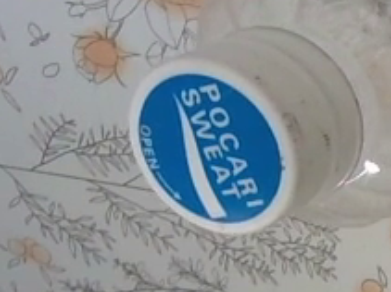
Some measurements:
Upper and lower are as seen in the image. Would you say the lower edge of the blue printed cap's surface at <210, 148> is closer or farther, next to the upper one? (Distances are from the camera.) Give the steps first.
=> Normal (right, down, forward): (-0.51, 0.26, -0.82)
Result: Farther.
